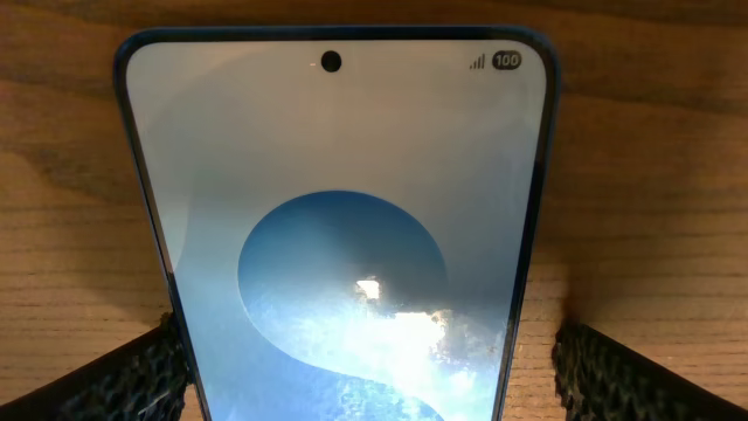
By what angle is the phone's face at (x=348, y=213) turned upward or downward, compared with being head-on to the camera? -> 22 deg downward
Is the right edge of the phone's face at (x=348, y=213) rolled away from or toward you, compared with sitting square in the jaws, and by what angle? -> 1 deg toward me
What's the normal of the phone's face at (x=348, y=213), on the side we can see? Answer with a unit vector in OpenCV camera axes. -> x=-0.02, y=0.37, z=-0.93
